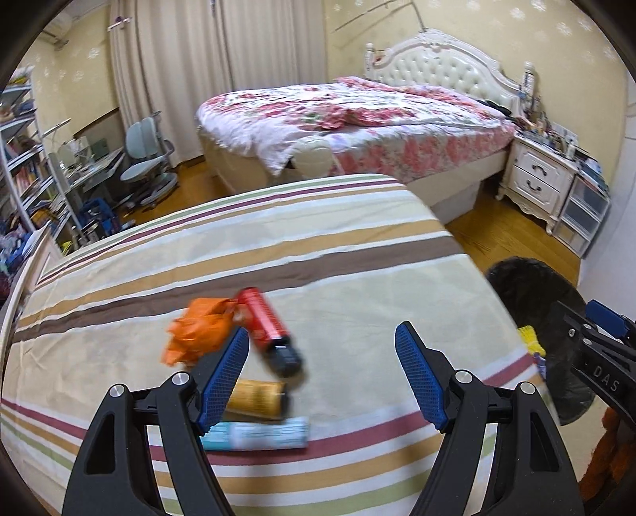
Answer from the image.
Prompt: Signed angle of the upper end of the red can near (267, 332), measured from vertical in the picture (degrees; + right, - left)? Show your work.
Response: Ends: upper (243, 289); lower (293, 375)
Result: -30

